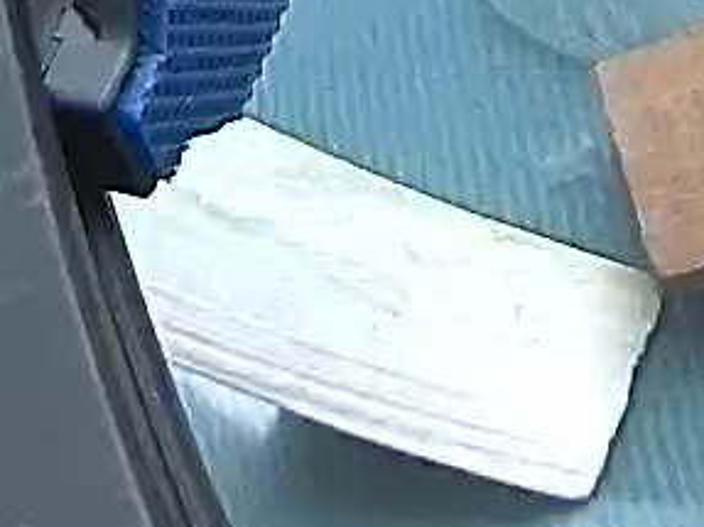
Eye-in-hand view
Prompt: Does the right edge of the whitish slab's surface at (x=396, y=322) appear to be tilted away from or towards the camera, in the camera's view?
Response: away from the camera

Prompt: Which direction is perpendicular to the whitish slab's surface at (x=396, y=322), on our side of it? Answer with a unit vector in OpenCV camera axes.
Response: x=0.25, y=-0.09, z=-0.96

